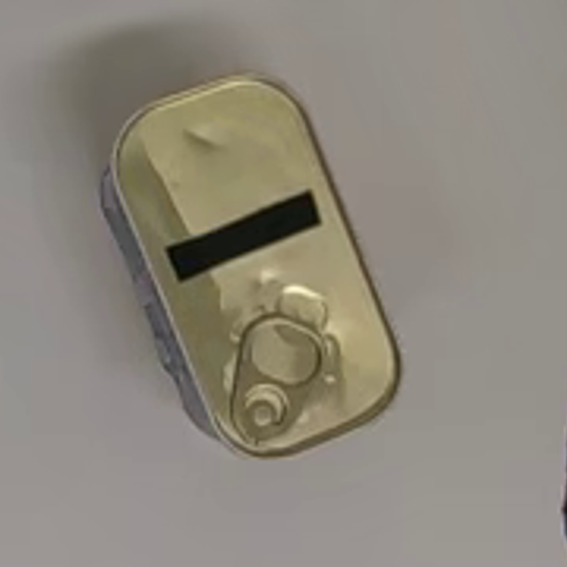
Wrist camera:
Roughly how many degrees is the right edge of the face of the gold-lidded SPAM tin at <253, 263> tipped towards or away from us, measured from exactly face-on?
13° away from us.

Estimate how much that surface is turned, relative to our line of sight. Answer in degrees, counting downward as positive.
-6

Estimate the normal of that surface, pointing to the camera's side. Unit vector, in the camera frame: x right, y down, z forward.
[0.25, -0.08, -0.97]

